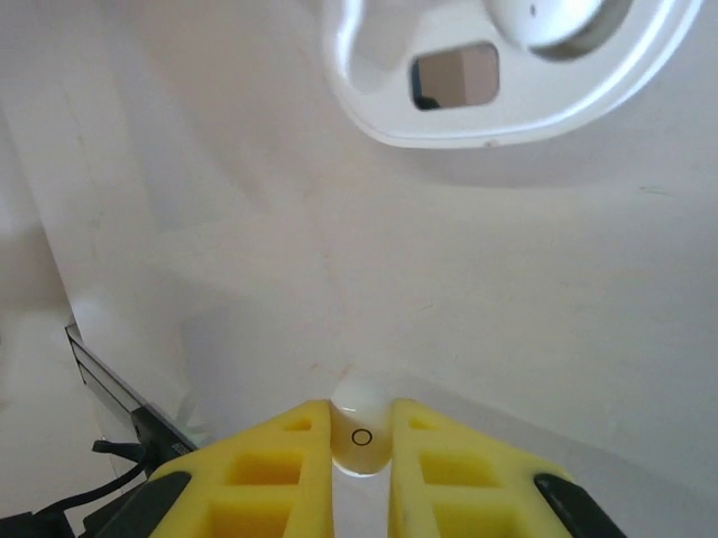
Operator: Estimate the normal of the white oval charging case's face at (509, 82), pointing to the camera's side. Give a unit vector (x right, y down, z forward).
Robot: x=-0.66, y=0.34, z=-0.67
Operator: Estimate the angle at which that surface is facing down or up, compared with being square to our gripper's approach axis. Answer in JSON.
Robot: {"direction": "down", "degrees": 1}
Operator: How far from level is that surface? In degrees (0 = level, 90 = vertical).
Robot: 3 degrees.
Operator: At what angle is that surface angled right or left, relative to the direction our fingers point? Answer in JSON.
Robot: {"direction": "left", "degrees": 41}
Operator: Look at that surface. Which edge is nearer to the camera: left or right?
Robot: The right edge.
